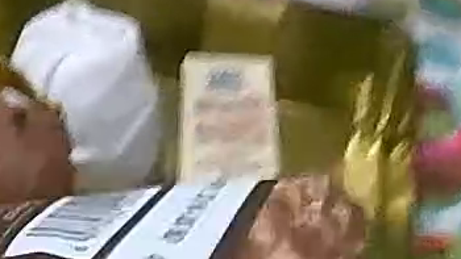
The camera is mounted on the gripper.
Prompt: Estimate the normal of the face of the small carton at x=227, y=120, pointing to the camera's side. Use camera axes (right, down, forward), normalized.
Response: [0.06, -0.72, -0.69]

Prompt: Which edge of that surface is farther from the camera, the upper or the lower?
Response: upper

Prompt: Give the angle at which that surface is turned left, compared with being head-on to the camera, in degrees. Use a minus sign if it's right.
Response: -4

